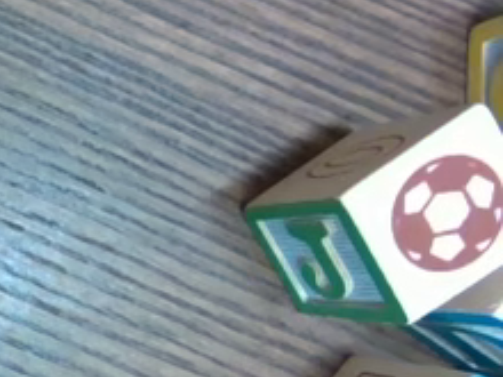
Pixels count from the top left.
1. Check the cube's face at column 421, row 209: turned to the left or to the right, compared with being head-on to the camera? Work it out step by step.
Normal (right, down, forward): x=0.54, y=-0.07, z=-0.84
Result: Right
